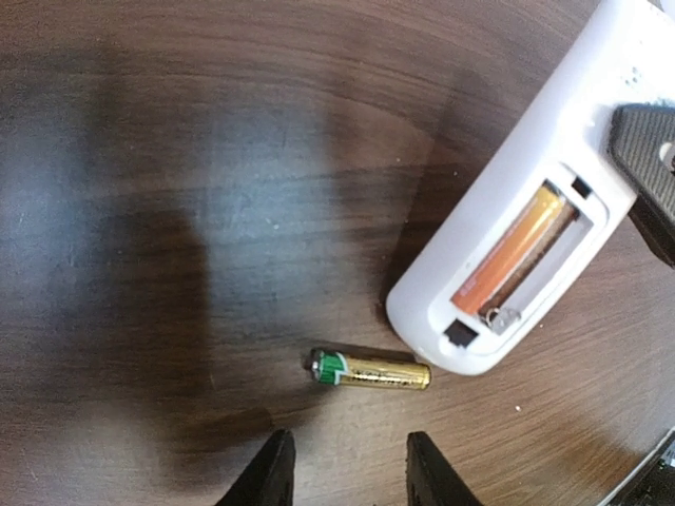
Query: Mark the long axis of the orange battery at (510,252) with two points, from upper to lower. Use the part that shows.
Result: (557,192) and (460,309)
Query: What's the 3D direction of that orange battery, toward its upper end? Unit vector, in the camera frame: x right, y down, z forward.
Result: (0.52, -0.76, -0.40)
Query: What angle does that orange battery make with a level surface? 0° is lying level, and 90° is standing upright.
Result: 33 degrees
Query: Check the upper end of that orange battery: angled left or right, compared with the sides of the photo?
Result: right
